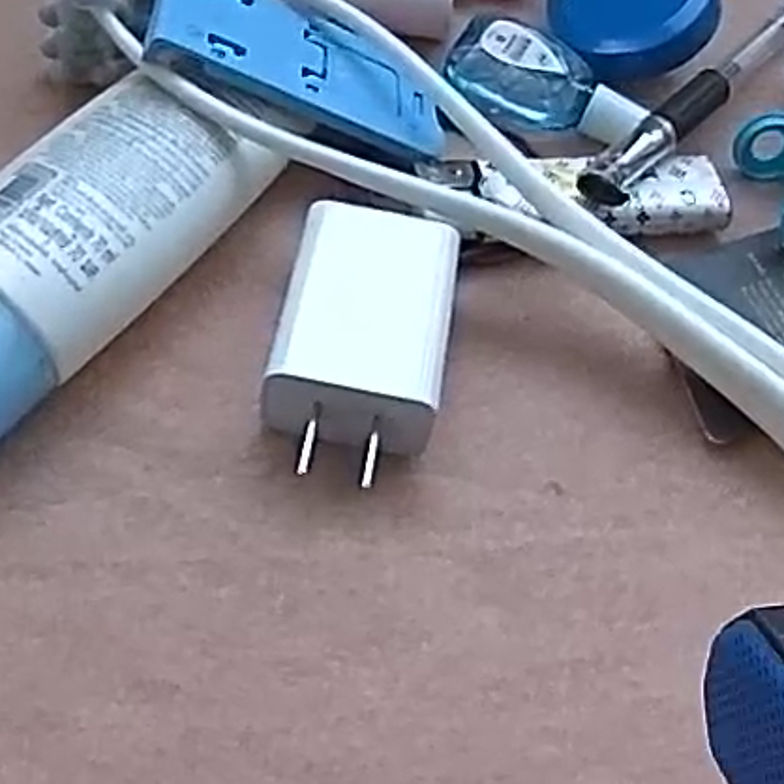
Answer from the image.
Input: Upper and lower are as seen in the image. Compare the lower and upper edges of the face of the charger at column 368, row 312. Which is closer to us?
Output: Lower
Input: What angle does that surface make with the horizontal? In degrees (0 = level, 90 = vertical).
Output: 1 degree
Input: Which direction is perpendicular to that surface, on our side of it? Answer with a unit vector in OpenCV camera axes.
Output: (0.14, -0.50, -0.85)
